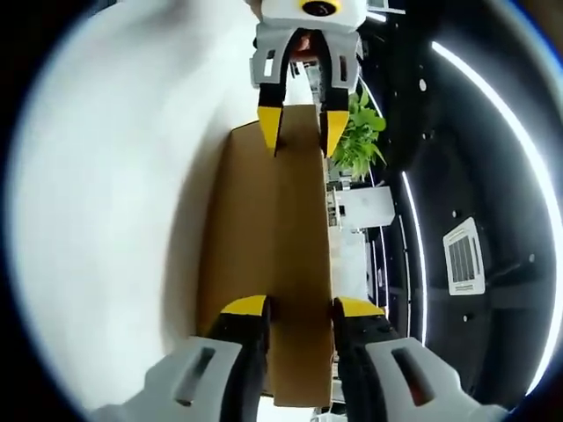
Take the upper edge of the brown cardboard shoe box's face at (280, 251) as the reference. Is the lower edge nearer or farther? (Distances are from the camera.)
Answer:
Nearer.
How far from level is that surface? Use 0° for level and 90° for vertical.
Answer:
90°.
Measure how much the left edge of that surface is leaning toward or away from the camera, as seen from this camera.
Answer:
22° away.
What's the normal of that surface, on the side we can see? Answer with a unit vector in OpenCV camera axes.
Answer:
x=-0.35, y=-0.42, z=-0.84
